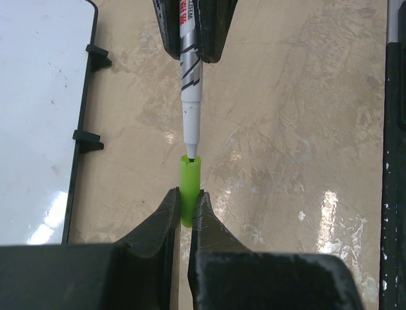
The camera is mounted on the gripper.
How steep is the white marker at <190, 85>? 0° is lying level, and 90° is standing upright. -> 53 deg
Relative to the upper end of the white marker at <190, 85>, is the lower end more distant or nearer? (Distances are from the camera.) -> more distant
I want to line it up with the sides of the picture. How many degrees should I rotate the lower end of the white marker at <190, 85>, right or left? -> turn it left by 2 deg
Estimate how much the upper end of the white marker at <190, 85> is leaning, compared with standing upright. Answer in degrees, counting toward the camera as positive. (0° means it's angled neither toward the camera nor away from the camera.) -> -34
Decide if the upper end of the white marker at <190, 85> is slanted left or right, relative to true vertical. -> right
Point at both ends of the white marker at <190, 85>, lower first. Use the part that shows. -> <193, 159> and <187, 0>
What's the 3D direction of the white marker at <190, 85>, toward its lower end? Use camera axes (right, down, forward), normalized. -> (0.02, 0.88, 0.47)
